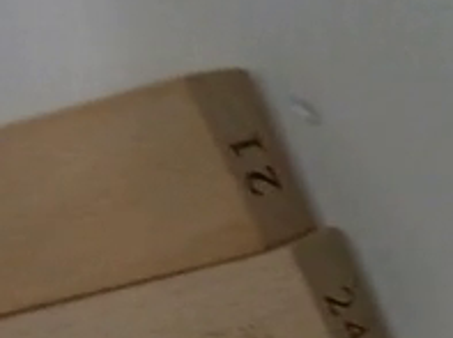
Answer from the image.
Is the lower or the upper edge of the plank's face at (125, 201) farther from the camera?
Lower.
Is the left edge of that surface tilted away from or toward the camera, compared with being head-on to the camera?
Away.
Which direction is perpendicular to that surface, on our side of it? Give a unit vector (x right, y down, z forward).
[-0.54, 0.22, -0.82]
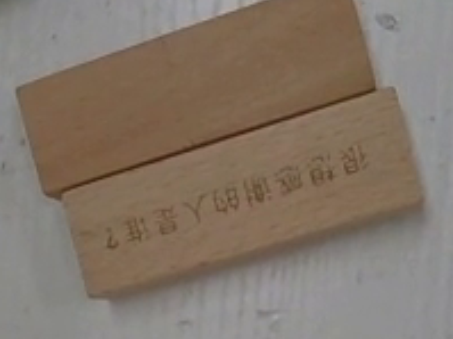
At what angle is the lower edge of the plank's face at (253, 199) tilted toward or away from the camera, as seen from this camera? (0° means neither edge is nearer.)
6 deg toward.
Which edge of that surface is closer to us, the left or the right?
Right.
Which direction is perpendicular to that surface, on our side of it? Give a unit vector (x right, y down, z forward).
[-0.18, -0.13, -0.97]
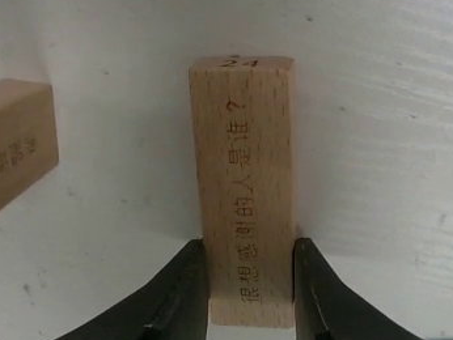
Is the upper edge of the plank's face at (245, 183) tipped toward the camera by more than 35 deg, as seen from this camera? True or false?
False.
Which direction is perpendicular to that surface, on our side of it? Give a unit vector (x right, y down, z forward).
[-0.14, 0.36, -0.92]
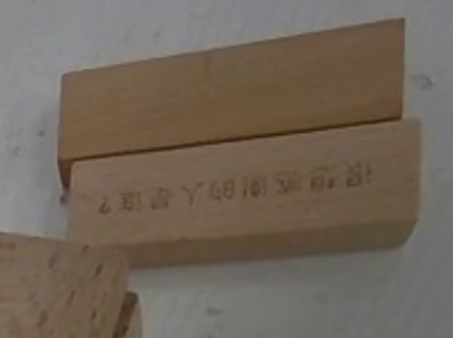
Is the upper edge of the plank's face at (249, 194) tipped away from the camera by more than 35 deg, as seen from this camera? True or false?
False.
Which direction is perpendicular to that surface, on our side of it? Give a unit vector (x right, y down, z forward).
[0.02, -0.47, -0.88]
